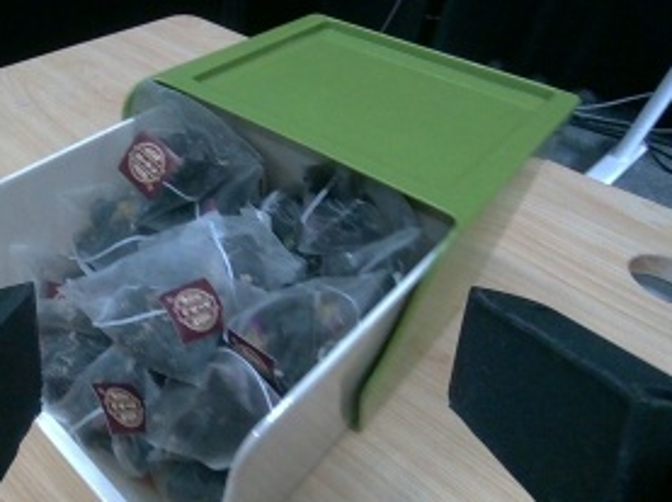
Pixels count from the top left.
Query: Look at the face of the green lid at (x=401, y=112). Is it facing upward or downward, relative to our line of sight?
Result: Up.
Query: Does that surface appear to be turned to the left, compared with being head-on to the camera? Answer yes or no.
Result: No.
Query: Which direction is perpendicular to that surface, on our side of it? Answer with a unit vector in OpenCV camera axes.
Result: x=0.21, y=-0.77, z=-0.60
